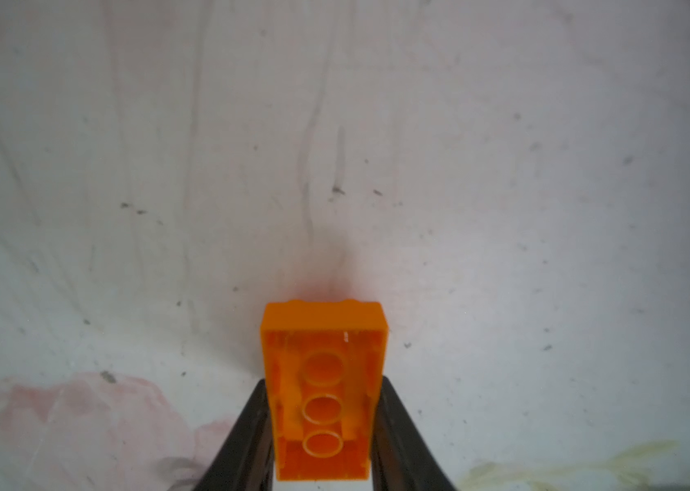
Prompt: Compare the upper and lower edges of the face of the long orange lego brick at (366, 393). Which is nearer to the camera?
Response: The upper edge.

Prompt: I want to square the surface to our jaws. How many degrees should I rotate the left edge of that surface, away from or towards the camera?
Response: Turn it 1° towards the camera.

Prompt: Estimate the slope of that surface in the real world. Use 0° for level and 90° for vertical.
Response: 6°.

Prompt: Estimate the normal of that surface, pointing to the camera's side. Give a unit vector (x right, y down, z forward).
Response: [0.06, 0.38, -0.92]

